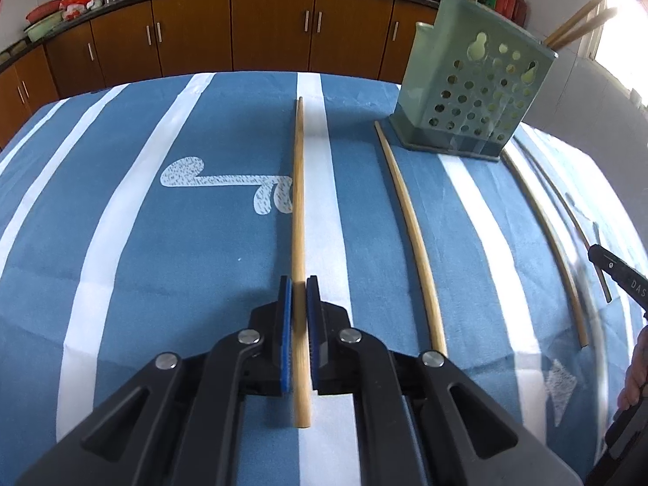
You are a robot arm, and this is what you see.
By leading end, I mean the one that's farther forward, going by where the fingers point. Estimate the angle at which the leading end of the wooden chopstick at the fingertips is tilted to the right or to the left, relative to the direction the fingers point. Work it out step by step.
Ends: upper (297,97); lower (300,427)
Axis, lower to upper (right, down, forward): [-0.06, -0.83, 0.56]
Fingers: [-0.10, -0.35, 0.93]
Result: 0 degrees
